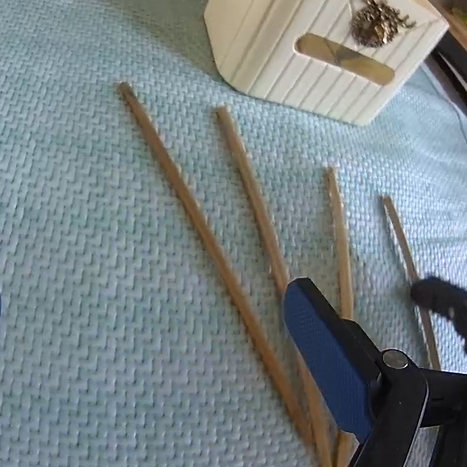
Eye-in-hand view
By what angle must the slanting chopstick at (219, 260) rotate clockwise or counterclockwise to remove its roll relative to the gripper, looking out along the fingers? turn it clockwise by 31 degrees
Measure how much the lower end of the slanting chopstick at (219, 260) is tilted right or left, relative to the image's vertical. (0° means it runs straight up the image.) right by 28 degrees
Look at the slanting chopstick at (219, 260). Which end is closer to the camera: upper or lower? the lower end
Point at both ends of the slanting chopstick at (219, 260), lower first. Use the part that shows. (309, 438) and (122, 82)
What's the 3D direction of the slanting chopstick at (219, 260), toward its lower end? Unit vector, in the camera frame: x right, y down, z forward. (0.48, 0.85, -0.21)
